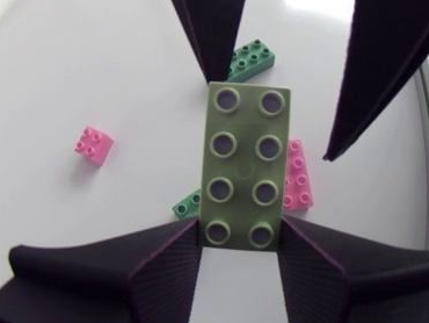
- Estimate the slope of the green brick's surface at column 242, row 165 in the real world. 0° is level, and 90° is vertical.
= 19 degrees
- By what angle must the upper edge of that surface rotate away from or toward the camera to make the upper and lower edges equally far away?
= turn it away from the camera by 3 degrees
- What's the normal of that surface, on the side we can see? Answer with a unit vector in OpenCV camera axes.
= (-0.13, 0.04, -0.99)
